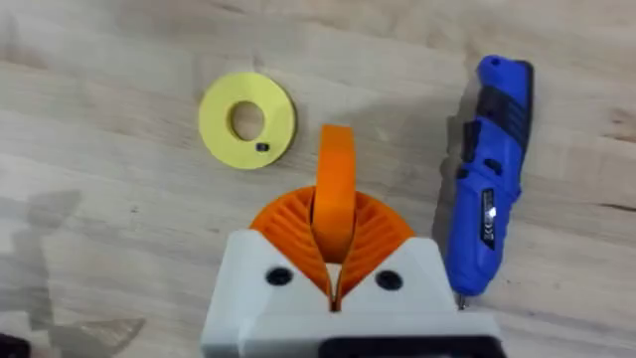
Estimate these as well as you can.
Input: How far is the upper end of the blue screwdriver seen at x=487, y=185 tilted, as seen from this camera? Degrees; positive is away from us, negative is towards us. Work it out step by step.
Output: Ends: upper x=512, y=56; lower x=462, y=309
Axis, lower to upper (right, down, forward): x=0.16, y=-0.98, z=-0.08
Result: -1
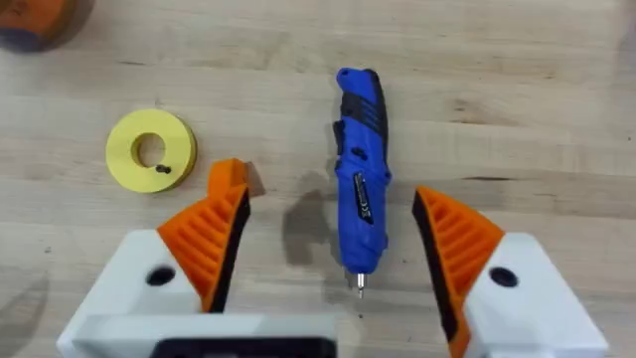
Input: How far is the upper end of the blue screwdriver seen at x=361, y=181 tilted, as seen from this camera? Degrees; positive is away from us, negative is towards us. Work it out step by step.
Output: Ends: upper x=361, y=67; lower x=361, y=297
Axis, lower to upper (right, down, forward): x=0.02, y=-0.99, z=0.12
Result: 7
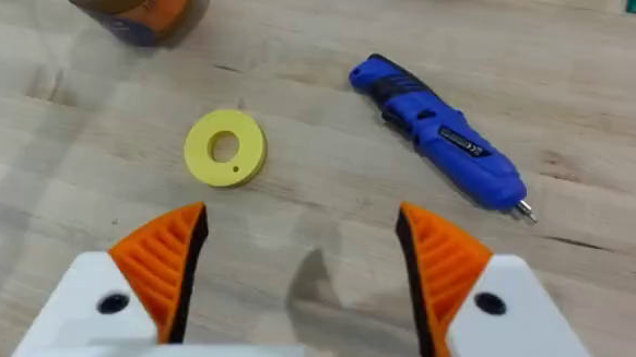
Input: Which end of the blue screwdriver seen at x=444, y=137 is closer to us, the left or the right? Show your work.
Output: Ends: right x=534, y=222; left x=361, y=60
Axis, left to right (right, down, forward): x=0.64, y=0.72, z=-0.27
Result: The right end
